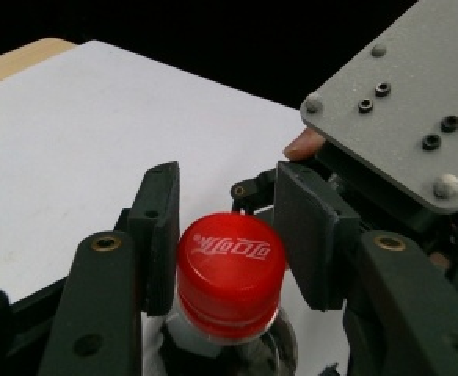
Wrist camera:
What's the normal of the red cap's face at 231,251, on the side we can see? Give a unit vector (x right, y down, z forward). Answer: x=0.10, y=-0.71, z=-0.70
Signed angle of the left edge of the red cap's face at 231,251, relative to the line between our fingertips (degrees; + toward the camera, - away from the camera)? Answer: 3
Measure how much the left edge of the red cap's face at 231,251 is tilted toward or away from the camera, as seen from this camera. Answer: toward by 8°
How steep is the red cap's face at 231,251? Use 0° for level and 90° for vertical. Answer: 6°
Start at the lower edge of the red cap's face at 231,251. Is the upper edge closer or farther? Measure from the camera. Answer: farther
